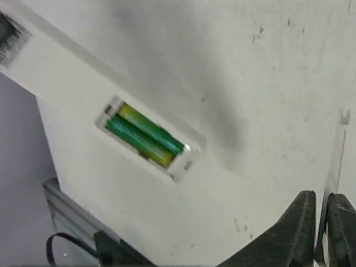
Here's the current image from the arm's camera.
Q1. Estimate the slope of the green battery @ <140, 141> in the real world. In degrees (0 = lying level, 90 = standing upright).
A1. 30°

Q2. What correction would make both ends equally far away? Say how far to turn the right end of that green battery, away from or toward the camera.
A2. turn it 7° away from the camera

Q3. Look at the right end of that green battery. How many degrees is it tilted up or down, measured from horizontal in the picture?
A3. 35° down

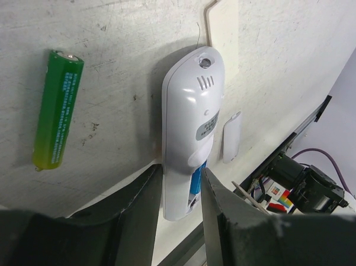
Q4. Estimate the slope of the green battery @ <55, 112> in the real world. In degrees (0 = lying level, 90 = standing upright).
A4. 0°

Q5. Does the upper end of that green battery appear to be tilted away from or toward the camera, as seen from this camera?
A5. toward

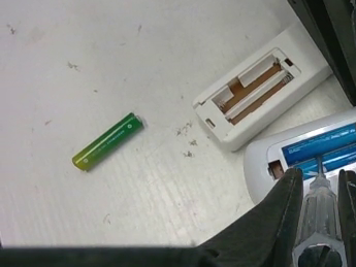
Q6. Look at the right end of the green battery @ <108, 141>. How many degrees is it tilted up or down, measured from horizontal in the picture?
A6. 37° up

